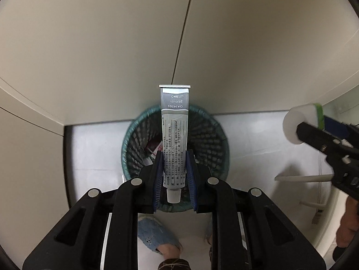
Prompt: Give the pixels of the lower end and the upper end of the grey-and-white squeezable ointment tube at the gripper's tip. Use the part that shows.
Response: <175, 203> and <174, 84>

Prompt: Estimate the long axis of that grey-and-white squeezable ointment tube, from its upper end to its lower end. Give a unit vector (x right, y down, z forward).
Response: (0.01, 1.00, 0.07)

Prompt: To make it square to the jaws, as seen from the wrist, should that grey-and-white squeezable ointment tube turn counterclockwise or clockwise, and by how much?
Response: Turn it 1° clockwise.

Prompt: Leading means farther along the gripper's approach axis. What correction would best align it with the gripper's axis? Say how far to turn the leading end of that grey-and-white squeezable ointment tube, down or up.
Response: Turn it 73° down.

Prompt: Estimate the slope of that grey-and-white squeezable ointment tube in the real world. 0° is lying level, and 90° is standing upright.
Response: 14°.

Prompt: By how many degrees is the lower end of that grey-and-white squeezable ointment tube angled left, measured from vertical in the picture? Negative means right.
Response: -1

